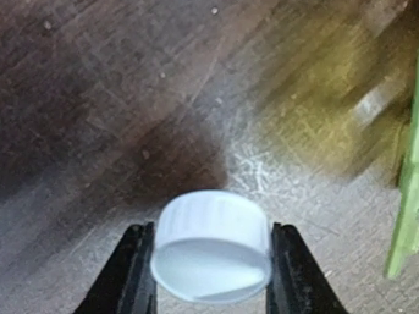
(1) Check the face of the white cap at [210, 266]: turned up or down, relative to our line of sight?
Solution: Down
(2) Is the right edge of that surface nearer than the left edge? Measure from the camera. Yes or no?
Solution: Yes
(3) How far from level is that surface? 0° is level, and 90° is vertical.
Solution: 21 degrees
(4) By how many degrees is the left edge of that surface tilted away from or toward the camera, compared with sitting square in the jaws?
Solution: Away from the camera by 5 degrees
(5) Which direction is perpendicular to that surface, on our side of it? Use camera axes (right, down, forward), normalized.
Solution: (-0.10, 0.54, -0.83)
